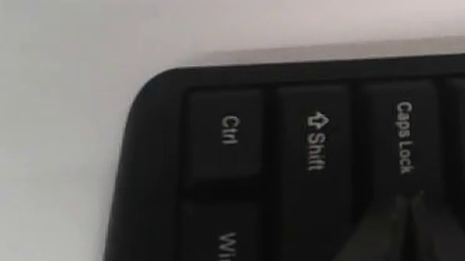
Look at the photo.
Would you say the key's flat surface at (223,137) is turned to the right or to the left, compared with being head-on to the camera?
left

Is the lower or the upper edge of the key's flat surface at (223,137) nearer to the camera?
lower

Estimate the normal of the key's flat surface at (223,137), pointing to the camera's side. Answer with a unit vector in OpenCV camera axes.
x=-0.38, y=-0.24, z=-0.89

